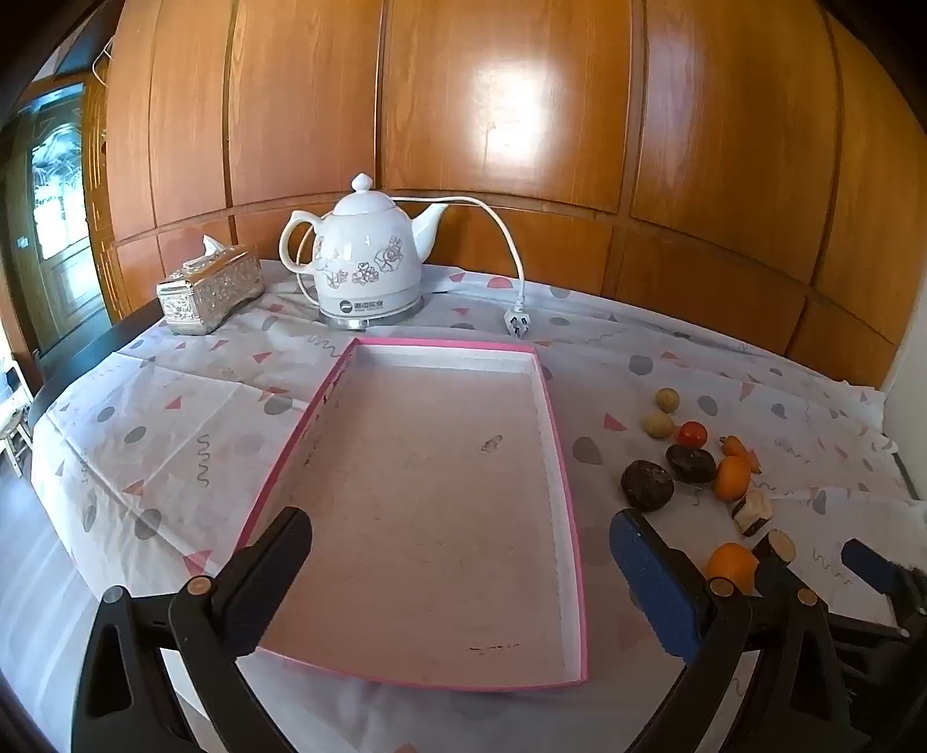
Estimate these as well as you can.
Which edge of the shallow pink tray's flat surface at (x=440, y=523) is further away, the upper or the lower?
upper

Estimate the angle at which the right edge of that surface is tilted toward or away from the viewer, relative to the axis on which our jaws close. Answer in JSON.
{"direction": "away", "degrees": 1}

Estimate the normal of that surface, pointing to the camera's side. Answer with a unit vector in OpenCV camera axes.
x=0.04, y=-0.83, z=-0.56

